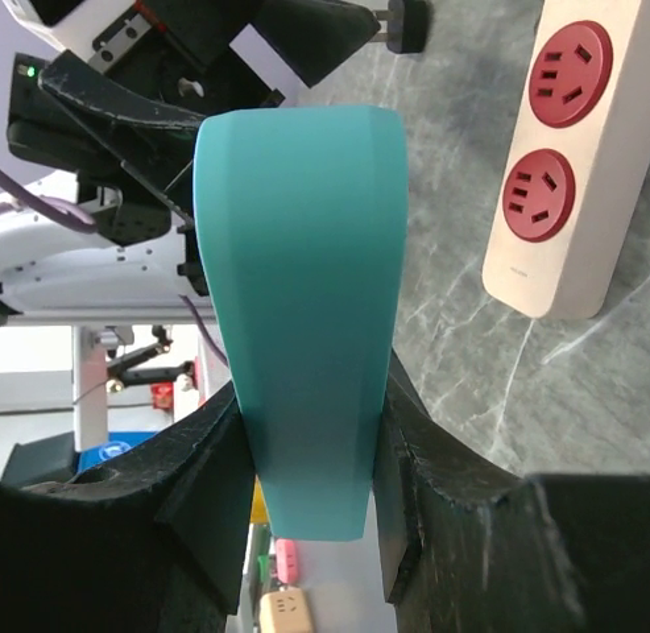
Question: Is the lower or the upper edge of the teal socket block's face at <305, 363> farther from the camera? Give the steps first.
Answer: Normal (right, down, forward): x=0.00, y=0.73, z=-0.69
Result: the lower edge

